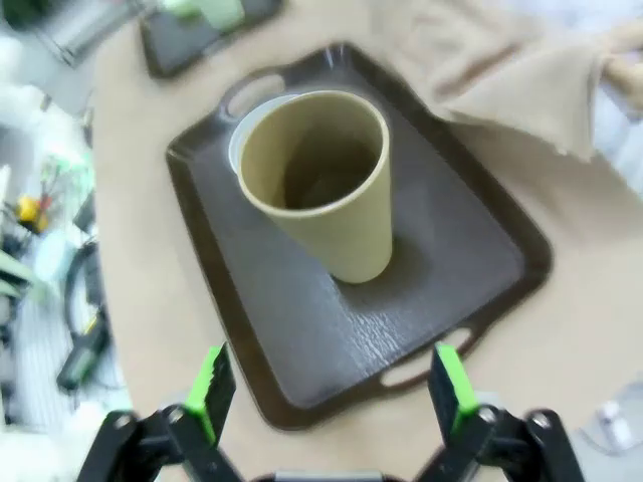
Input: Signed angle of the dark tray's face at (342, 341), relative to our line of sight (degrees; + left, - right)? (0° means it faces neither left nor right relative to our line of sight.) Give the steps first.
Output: Normal (right, down, forward): (-0.26, -0.38, -0.89)
Result: 12
